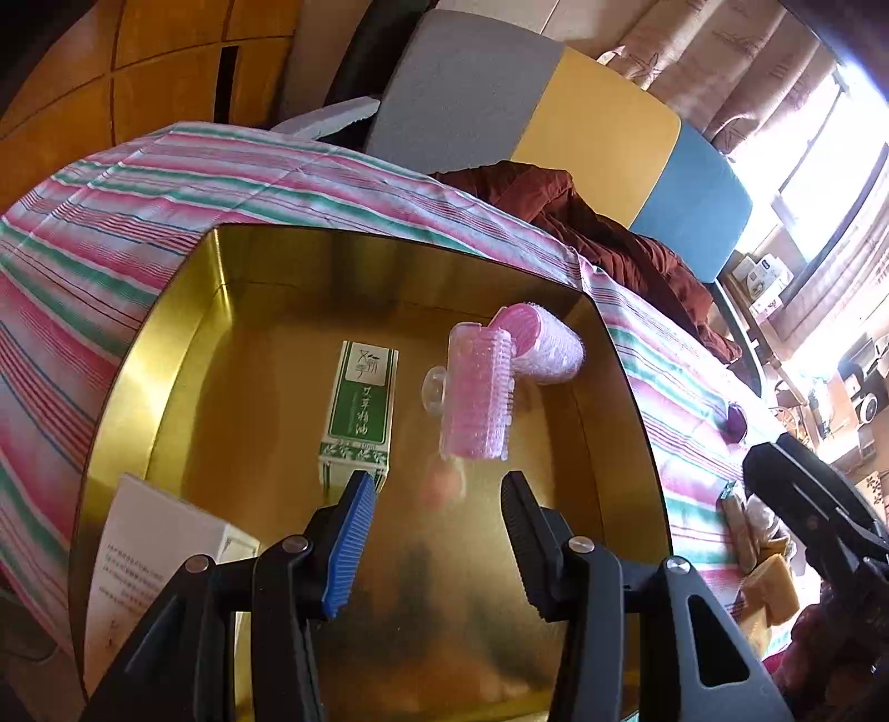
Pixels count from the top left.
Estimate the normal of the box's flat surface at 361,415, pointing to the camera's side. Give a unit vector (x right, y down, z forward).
(0.30, -0.62, -0.72)

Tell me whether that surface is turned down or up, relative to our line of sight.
up

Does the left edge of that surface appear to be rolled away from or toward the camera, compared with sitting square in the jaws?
toward

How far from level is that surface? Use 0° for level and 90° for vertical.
4°

